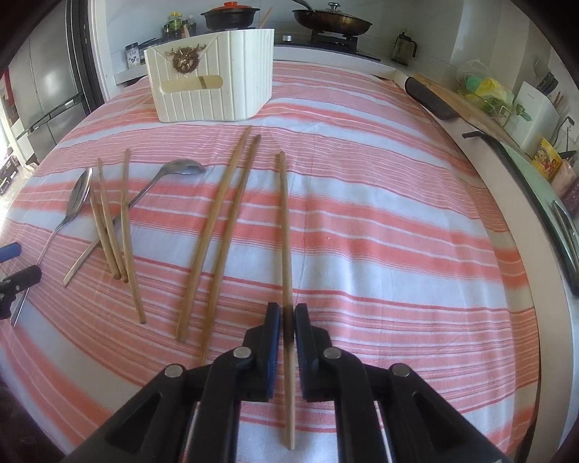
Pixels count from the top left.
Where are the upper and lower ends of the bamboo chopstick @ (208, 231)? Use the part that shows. (249, 126) and (180, 341)
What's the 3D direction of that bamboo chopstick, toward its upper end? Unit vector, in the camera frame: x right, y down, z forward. [0.07, -0.80, 0.59]
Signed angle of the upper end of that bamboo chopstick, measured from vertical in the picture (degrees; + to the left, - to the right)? -18
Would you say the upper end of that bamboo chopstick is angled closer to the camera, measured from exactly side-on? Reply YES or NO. NO
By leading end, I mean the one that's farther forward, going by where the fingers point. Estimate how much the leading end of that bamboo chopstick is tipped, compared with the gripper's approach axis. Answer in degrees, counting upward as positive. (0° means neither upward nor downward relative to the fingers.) 44
